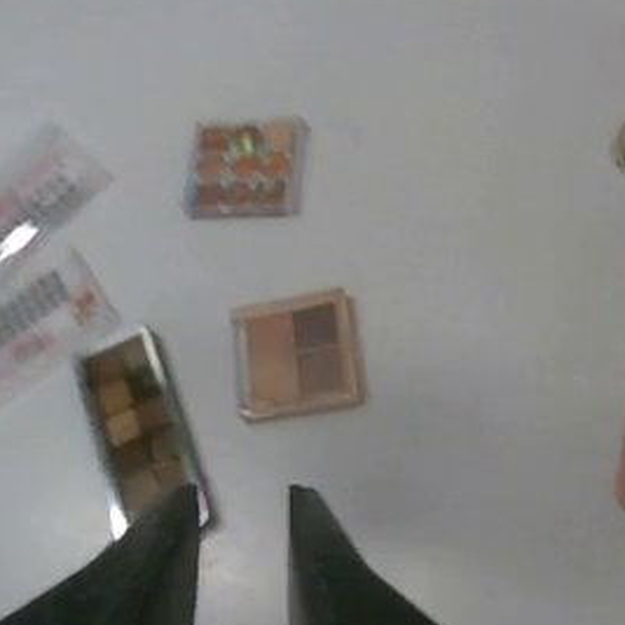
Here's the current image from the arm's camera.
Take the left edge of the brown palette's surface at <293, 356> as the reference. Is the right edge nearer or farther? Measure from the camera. nearer
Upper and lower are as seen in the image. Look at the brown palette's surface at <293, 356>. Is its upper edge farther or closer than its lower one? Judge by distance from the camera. farther
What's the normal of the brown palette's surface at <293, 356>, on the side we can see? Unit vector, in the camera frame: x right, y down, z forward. x=-0.23, y=-0.42, z=-0.88
